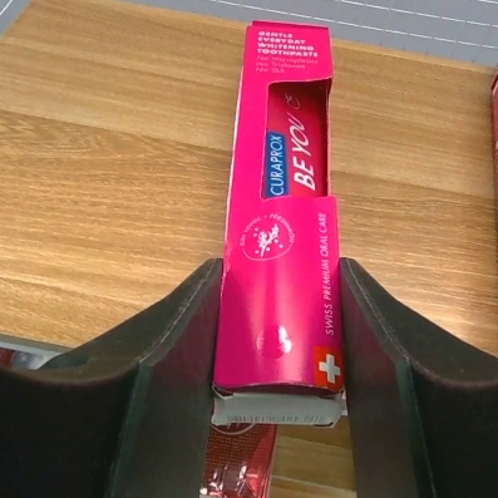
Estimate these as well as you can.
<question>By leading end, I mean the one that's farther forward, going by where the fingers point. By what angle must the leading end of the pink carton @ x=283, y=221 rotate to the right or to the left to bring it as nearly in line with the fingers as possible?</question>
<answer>turn it right by 1 degree</answer>
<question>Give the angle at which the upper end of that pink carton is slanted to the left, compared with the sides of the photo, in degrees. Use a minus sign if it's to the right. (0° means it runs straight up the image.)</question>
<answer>1</answer>
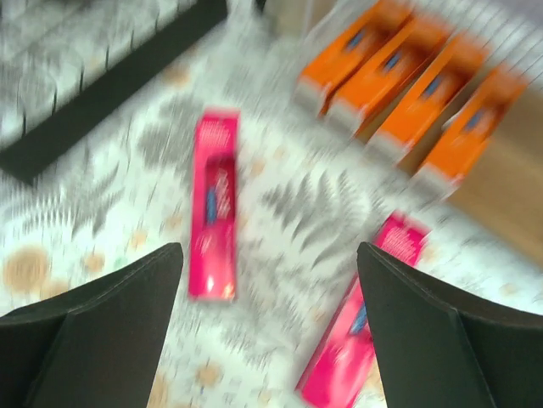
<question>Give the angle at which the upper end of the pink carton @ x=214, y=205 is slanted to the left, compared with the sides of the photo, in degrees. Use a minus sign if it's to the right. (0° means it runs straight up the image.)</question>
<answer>-1</answer>
